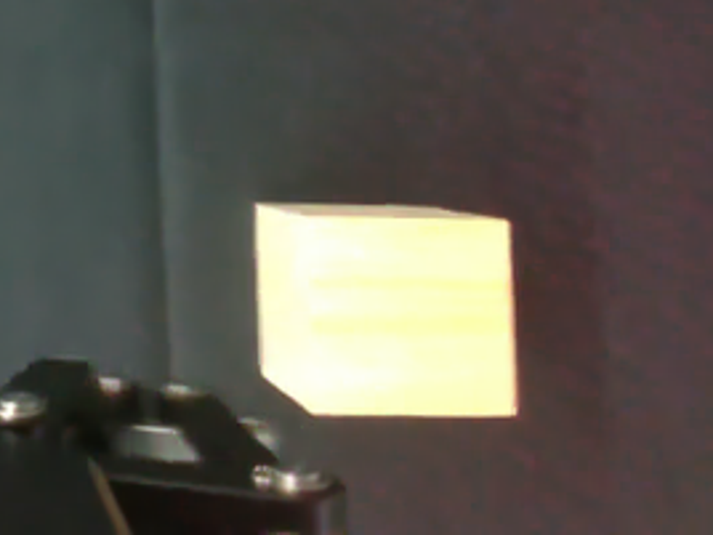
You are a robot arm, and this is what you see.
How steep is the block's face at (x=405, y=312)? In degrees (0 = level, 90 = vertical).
4°
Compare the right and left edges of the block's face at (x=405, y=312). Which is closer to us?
the left edge
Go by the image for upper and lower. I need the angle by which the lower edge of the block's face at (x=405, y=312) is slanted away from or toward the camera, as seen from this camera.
6° away from the camera
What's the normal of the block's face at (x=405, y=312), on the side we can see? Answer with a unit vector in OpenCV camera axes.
x=0.26, y=0.06, z=-0.96
